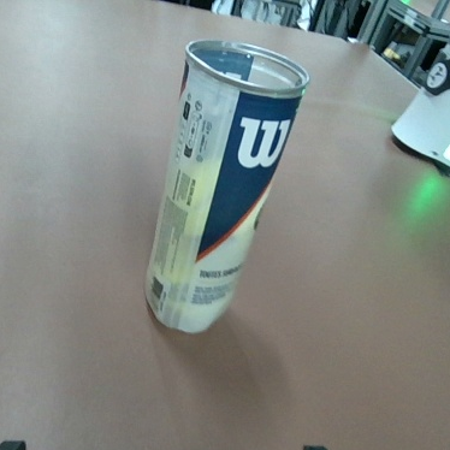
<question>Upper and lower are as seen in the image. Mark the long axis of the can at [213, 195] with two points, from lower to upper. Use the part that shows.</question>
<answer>[174, 328] and [257, 46]</answer>
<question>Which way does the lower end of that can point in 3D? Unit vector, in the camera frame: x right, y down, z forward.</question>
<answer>x=-0.27, y=0.83, z=0.48</answer>
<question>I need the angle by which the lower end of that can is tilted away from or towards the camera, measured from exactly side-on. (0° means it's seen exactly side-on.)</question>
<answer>28° away</answer>
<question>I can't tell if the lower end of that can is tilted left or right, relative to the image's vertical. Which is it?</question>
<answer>left</answer>
